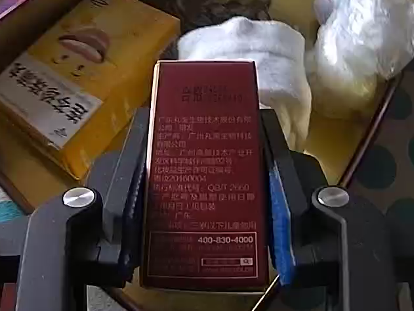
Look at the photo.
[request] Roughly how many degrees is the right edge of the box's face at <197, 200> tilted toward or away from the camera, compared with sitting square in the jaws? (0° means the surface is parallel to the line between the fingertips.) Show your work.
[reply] Normal (right, down, forward): x=-0.04, y=-0.33, z=-0.94
Line between the fingertips: x=1.00, y=0.00, z=0.01
Result: Toward the camera by 3 degrees
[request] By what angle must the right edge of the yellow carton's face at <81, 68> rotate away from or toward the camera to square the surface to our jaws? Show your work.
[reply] Normal (right, down, forward): x=0.04, y=-0.45, z=-0.89
Line between the fingertips: x=1.00, y=0.00, z=0.01
Result: Turn it toward the camera by 2 degrees
